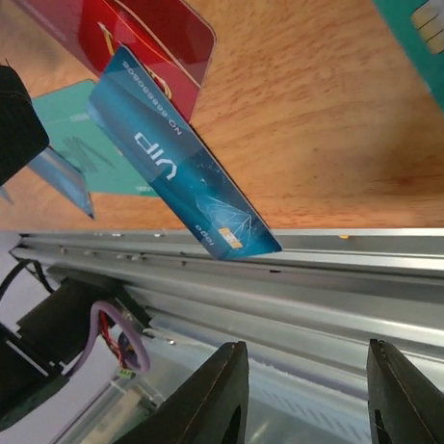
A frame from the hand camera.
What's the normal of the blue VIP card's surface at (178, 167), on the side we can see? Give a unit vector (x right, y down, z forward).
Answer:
x=-0.64, y=0.62, z=-0.45
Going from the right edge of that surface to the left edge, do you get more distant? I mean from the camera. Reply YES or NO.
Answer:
YES
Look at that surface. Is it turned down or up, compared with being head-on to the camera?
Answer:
Down
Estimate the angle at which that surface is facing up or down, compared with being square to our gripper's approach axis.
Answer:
22° down
